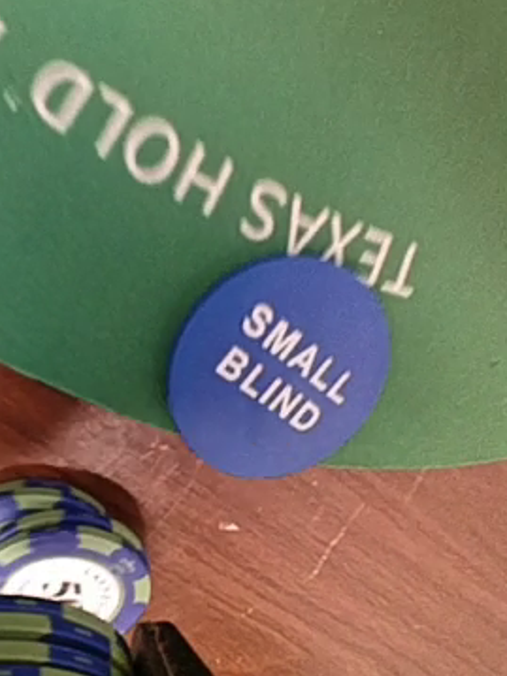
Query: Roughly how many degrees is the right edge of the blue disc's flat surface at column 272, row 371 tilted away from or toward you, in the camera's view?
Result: 22 deg away from me
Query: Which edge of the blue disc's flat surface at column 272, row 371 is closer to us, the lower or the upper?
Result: the upper edge
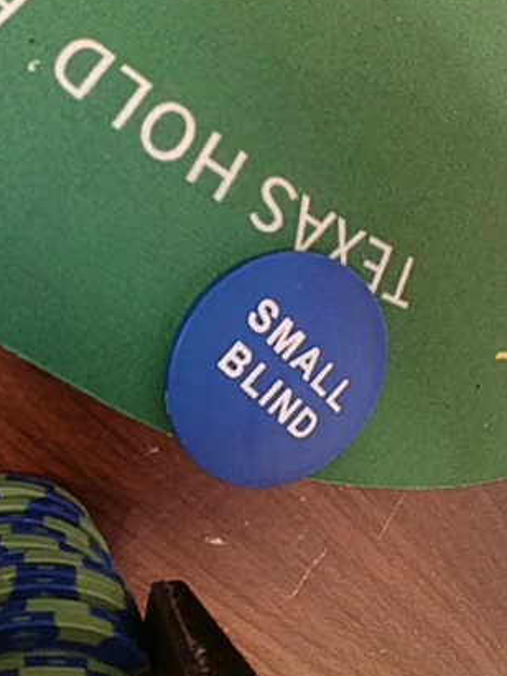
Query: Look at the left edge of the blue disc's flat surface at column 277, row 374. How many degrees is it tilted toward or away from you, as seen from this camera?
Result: 26 deg toward me
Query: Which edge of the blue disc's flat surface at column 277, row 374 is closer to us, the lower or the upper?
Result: the upper edge
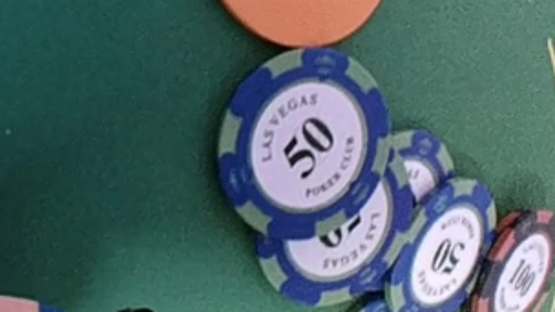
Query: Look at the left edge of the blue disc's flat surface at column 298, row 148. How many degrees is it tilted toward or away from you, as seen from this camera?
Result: 25 deg toward me
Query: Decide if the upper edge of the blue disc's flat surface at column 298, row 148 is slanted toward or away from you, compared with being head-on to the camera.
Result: toward me
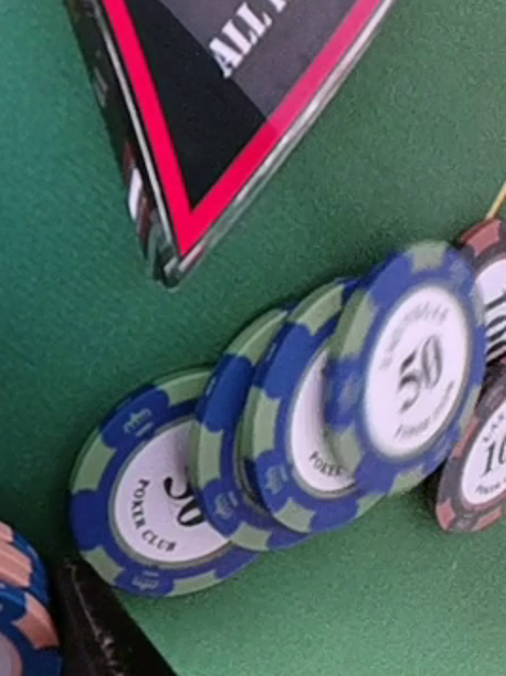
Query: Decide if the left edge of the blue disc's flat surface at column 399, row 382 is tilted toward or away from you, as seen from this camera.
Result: toward me
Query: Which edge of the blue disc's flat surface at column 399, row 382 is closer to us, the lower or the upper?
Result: the upper edge
